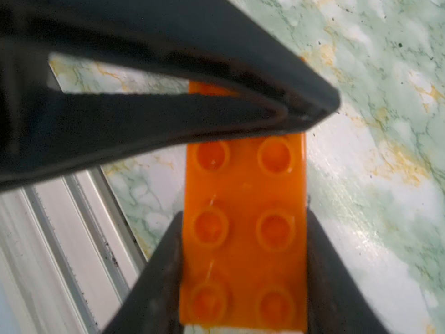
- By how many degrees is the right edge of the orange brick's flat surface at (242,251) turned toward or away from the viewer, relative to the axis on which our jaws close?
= toward by 5°
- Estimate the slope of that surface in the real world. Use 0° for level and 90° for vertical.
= 3°
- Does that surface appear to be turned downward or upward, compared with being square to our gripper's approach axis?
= up
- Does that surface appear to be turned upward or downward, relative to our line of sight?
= down
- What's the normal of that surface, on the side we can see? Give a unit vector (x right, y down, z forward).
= [-0.13, 0.13, -0.98]
